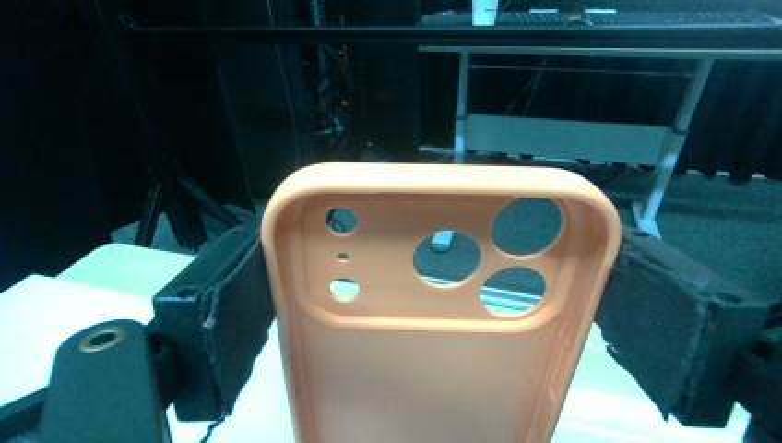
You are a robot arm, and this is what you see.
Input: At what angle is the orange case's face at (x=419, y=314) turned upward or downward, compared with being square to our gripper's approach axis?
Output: down by 3°
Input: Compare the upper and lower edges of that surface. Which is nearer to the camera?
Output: upper
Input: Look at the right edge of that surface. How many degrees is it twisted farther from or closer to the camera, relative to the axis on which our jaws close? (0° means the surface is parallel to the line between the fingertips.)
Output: closer by 2°
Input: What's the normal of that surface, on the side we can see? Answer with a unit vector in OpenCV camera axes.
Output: x=-0.04, y=0.36, z=-0.93
